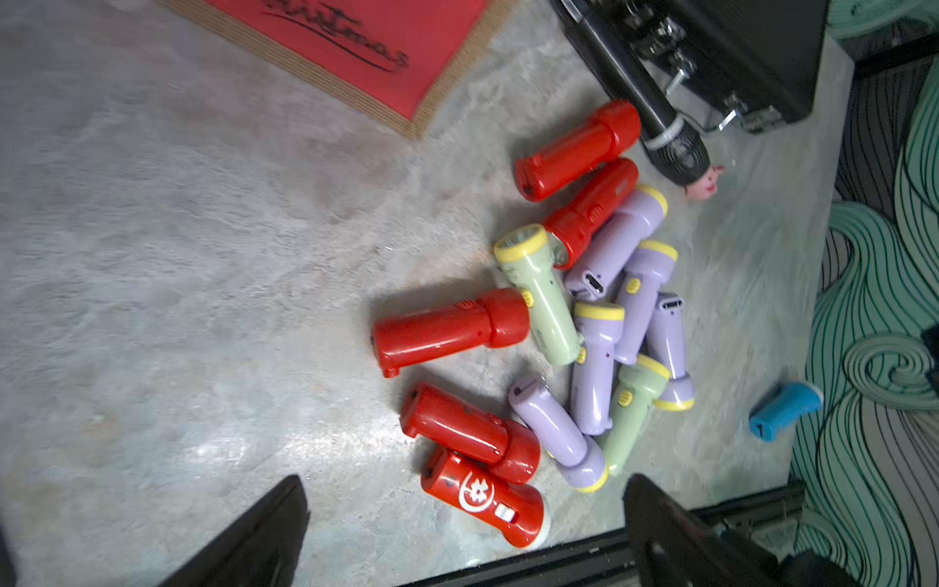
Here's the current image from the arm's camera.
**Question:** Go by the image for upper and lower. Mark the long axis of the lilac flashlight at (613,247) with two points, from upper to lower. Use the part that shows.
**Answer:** (655,189) and (576,298)

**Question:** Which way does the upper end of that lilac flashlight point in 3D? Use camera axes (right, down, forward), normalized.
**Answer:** [0.63, -0.76, 0.15]

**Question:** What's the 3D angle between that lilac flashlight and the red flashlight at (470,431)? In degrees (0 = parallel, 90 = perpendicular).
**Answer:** 82 degrees

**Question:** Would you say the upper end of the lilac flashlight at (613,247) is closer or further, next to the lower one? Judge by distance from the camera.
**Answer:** further

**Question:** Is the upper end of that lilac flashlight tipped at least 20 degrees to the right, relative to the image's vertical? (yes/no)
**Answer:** yes

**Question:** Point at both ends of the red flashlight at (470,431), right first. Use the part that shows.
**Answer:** (537,468) and (407,397)

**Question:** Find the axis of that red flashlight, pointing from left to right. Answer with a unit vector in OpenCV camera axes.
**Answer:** [0.77, 0.53, 0.35]

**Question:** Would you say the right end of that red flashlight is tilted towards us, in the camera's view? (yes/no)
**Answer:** no

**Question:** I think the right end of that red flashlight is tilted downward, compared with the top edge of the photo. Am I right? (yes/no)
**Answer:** yes

